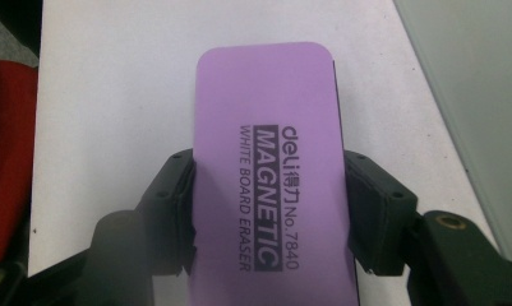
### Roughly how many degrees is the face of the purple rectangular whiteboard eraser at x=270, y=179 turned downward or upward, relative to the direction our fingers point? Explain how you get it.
Normal (right, down, forward): [-0.05, -0.28, -0.96]
Fingers: [-0.06, -0.30, 0.95]
Result: 33° upward

